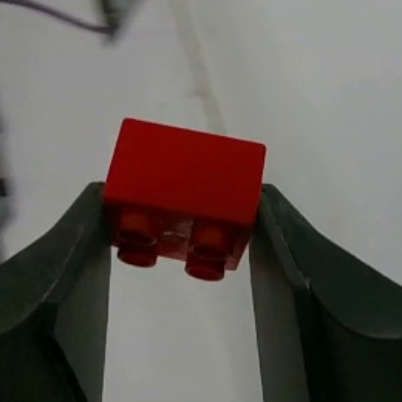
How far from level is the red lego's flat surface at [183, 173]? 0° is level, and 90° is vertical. 63 degrees
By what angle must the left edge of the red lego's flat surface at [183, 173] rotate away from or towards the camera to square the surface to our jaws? turn it away from the camera by 3 degrees
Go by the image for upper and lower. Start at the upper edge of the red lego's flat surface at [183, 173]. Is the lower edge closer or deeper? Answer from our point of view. closer
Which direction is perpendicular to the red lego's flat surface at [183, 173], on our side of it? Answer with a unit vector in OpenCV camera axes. (0.06, -0.32, -0.94)
